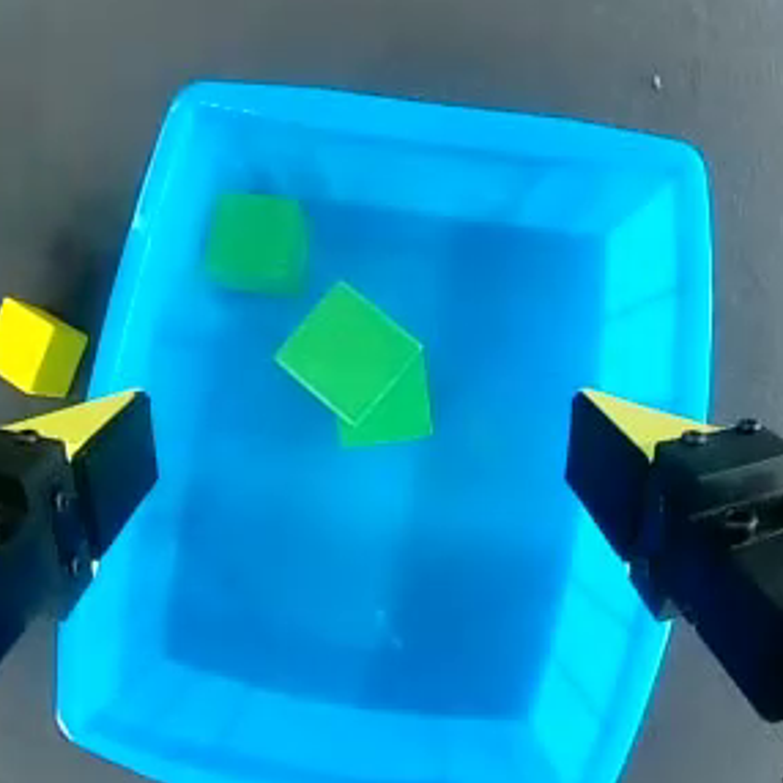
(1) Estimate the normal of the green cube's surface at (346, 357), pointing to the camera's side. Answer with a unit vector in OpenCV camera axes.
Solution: (-0.03, -0.06, -1.00)
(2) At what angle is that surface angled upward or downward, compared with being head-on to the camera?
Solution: 7° up
